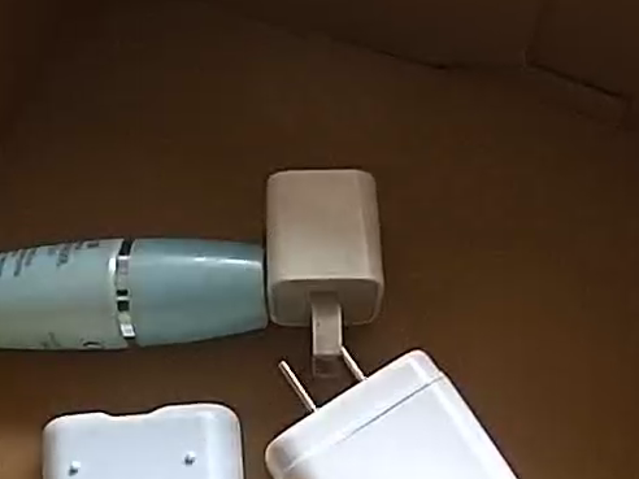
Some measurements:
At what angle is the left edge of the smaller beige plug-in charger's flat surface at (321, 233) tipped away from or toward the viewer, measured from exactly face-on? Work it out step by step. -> Normal (right, down, forward): [0.01, -0.46, -0.89]
Result: 1 deg toward.
